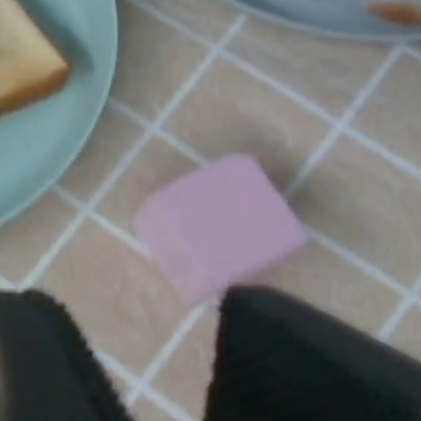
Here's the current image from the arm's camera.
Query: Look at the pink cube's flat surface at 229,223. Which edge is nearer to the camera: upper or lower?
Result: the lower edge
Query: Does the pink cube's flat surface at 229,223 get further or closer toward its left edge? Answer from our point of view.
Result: closer
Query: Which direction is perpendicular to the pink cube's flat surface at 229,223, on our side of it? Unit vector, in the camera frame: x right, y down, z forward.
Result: (0.23, -0.29, -0.93)
